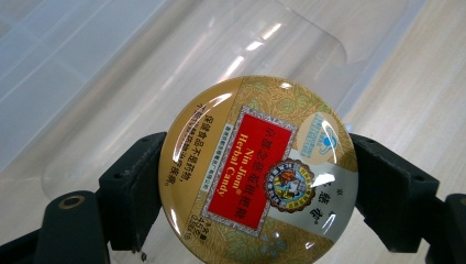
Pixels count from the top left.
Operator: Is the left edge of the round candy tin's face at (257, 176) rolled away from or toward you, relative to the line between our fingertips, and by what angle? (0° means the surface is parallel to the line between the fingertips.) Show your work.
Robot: Normal (right, down, forward): (-0.01, -0.08, -1.00)
Line between the fingertips: (1.00, 0.00, 0.00)
Result: 0°
